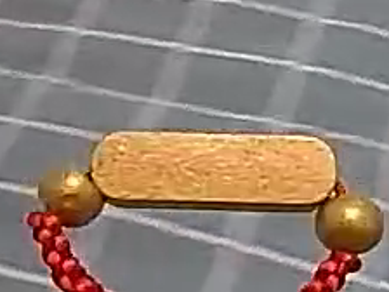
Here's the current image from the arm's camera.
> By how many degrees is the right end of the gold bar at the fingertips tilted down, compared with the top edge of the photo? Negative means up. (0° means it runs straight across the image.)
1
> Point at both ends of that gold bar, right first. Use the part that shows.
(338, 173) and (90, 167)
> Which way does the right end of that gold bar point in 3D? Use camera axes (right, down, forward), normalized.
[1.00, 0.02, -0.01]
